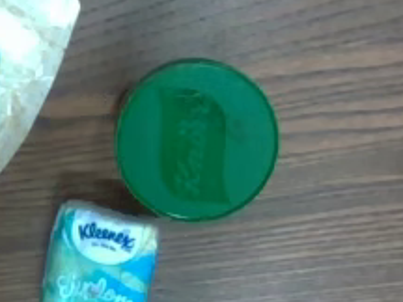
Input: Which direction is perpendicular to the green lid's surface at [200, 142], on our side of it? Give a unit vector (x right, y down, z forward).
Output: (0.11, 0.15, -0.98)
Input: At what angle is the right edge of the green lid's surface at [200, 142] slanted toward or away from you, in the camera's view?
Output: 6 degrees away
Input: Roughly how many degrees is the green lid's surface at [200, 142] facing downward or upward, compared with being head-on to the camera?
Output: 8 degrees down
